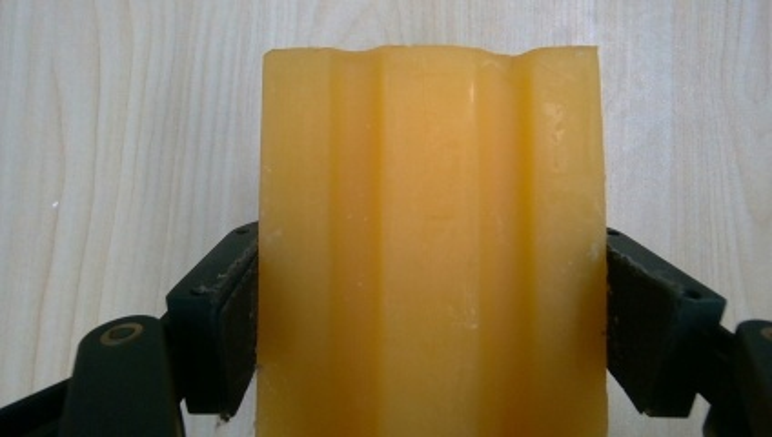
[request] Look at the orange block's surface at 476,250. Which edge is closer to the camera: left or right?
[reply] Left.
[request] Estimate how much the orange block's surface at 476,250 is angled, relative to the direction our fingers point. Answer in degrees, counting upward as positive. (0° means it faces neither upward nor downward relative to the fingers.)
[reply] 19
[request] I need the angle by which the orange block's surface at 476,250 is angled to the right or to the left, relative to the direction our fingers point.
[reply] Right by 5 deg.
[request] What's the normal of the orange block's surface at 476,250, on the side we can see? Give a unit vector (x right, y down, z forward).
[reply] x=0.08, y=-0.03, z=-1.00
